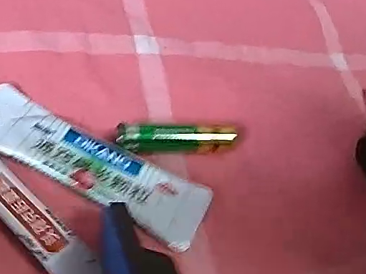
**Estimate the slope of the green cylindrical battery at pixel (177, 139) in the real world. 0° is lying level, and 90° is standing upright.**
3°

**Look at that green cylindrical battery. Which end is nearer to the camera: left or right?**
left

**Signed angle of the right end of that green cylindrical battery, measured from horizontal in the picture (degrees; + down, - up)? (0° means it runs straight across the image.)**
0

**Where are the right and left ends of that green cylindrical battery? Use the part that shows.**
(240, 139) and (113, 139)

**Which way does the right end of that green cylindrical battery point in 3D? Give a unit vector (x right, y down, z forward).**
x=0.94, y=0.00, z=0.34

